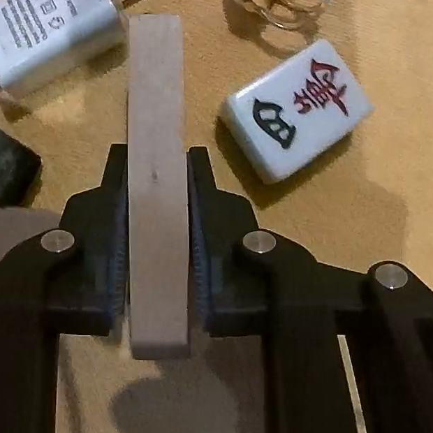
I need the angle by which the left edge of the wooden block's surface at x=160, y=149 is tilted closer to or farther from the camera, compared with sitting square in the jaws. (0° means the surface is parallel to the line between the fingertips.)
1 deg closer
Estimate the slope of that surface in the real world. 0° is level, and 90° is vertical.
3 deg
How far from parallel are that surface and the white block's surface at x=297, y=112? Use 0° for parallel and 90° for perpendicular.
3 deg
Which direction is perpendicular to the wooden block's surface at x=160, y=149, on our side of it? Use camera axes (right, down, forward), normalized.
x=0.14, y=0.05, z=-0.99
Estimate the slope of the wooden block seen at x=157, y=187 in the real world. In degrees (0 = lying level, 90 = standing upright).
4 deg
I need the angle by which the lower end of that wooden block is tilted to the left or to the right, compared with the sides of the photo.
0 deg
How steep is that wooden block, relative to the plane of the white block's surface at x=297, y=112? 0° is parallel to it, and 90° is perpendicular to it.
3 deg
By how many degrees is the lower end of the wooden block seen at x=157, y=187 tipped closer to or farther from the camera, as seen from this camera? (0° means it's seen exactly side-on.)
0 deg
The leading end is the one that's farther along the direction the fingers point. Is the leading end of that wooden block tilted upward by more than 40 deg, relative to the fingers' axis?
Yes
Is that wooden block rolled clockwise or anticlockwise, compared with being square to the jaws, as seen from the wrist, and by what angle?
0 deg
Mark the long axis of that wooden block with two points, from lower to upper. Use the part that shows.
x=158, y=358 and x=157, y=14
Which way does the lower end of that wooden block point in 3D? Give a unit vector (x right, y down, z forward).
x=0.02, y=1.00, z=0.07
